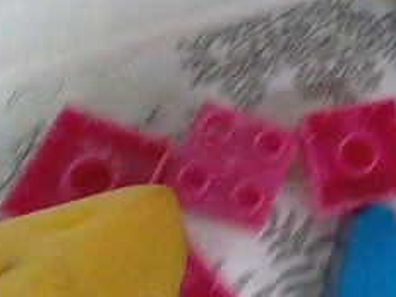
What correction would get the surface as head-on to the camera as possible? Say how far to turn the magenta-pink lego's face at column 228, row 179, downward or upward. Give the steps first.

Normal (right, down, forward): (-0.01, -0.19, -0.98)
Result: Turn it downward by 9°

